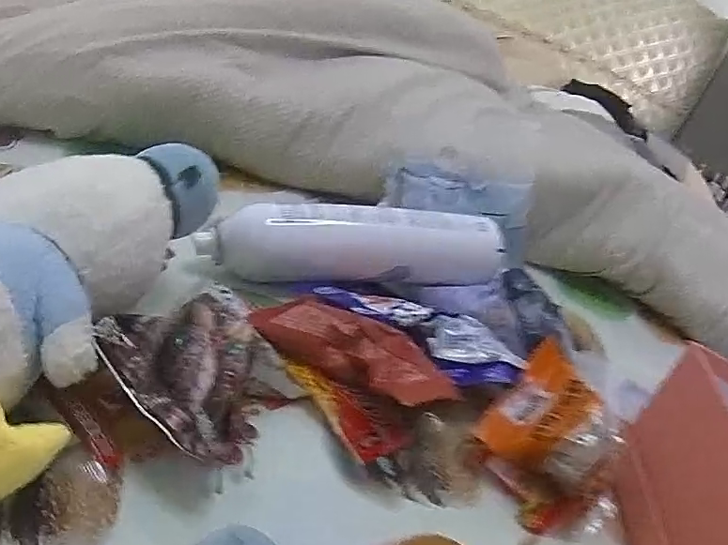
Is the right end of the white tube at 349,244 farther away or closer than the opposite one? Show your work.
Ends: right 504,258; left 193,241
Axis, left to right (right, down, forward): (0.93, 0.04, 0.37)
Result: Farther away
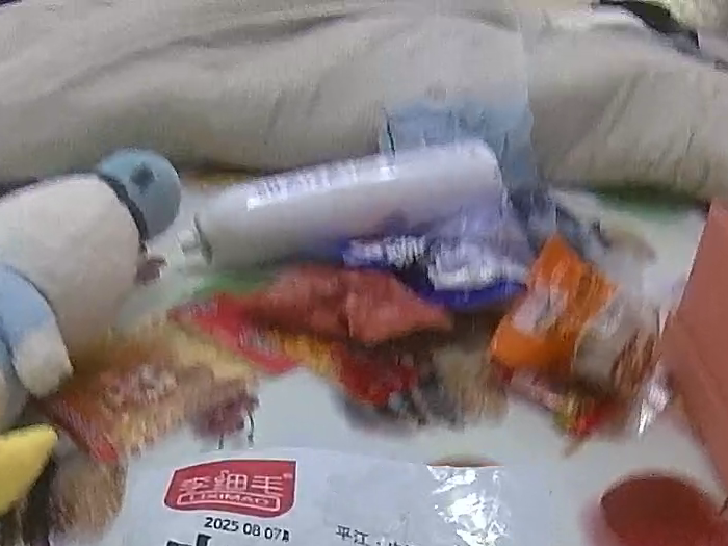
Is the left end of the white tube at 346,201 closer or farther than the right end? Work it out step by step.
Ends: left 194,243; right 500,172
Axis, right to left (right, down, forward): (-0.93, 0.25, -0.27)
Result: Closer
